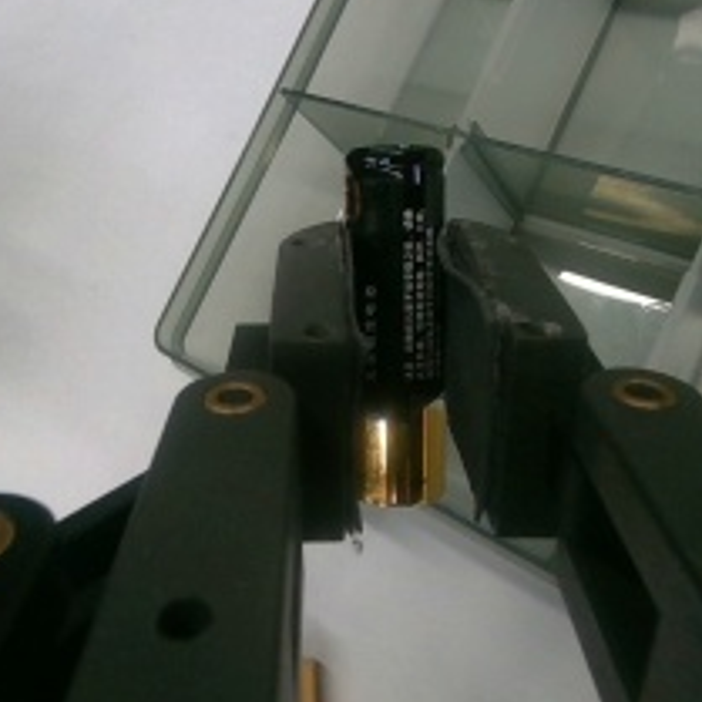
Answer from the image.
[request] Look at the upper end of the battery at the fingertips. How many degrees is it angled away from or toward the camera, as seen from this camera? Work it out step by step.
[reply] Ends: upper (390, 145); lower (408, 505)
Axis, lower to upper (right, down, forward): [-0.05, -0.99, -0.09]
Result: Toward by 3°
